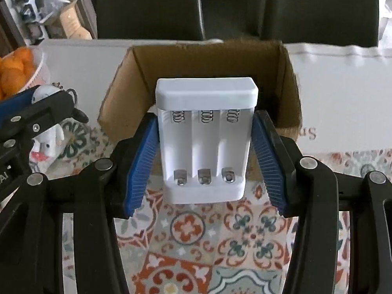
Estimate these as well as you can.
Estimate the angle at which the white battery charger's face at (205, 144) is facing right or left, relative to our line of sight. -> 2° right
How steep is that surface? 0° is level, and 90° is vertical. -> 62°
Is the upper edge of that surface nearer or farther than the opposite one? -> Nearer
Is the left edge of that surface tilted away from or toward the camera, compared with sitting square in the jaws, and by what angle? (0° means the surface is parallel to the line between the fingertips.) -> 1° toward the camera
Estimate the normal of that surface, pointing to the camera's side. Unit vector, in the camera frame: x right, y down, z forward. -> x=-0.01, y=0.53, z=-0.85
